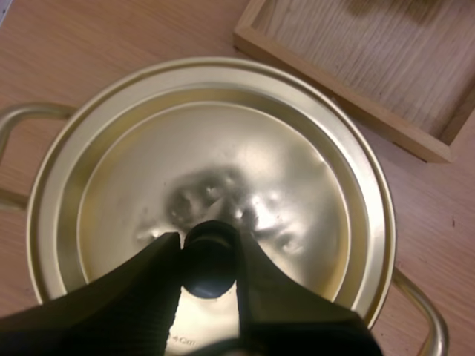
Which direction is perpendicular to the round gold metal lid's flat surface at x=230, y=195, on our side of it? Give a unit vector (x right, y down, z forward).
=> [-0.03, 0.08, -1.00]
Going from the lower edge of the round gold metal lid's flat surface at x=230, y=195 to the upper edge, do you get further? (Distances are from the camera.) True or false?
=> False
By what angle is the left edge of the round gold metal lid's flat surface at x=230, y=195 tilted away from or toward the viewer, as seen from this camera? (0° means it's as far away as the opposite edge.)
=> Away from the viewer by 3 degrees
